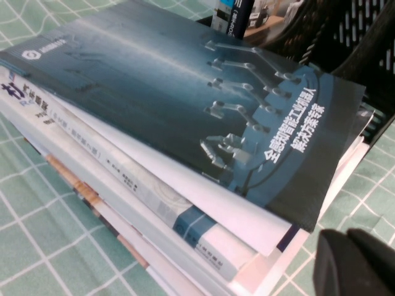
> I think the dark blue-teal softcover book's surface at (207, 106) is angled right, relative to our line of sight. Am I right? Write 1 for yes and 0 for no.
1
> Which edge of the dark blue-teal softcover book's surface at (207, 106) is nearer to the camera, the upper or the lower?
The lower edge.
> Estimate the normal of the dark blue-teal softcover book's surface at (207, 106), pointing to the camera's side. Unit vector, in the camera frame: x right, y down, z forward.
[0.19, -0.70, -0.69]
